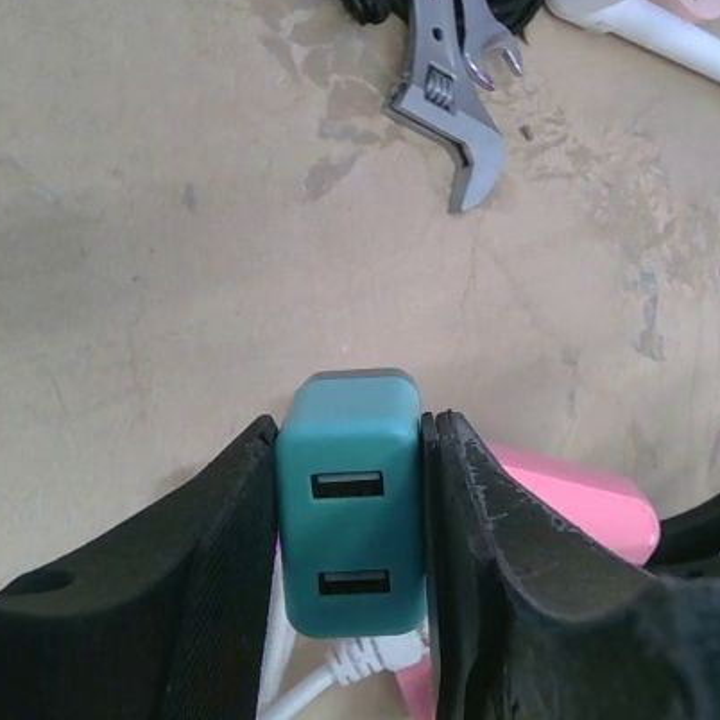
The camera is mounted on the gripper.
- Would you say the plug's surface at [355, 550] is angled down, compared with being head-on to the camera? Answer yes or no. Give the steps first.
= Normal (right, down, forward): [-0.03, 0.32, -0.95]
Result: Yes.
